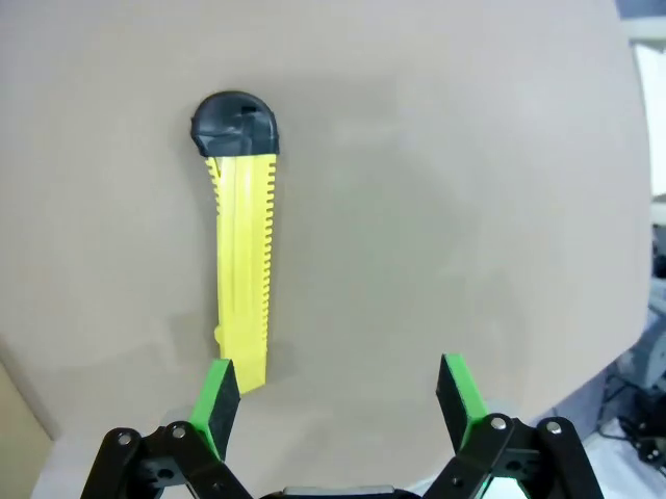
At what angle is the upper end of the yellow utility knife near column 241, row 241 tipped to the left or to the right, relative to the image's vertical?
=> 0°.
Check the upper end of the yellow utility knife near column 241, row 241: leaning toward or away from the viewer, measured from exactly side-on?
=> Toward.
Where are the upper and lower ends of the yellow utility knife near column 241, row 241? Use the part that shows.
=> column 245, row 91 and column 247, row 392
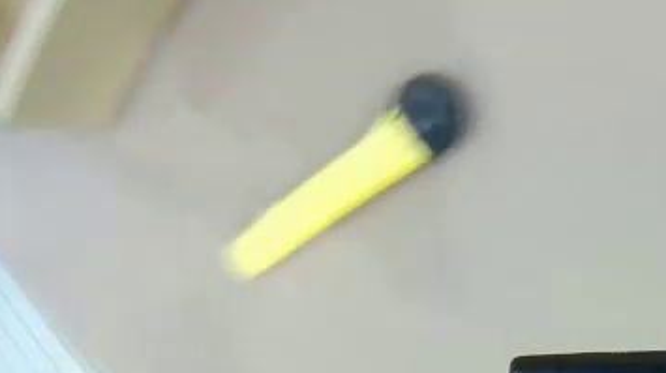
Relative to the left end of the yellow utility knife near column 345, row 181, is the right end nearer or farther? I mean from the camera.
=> Nearer.
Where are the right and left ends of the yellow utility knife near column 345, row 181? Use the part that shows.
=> column 463, row 98 and column 232, row 272
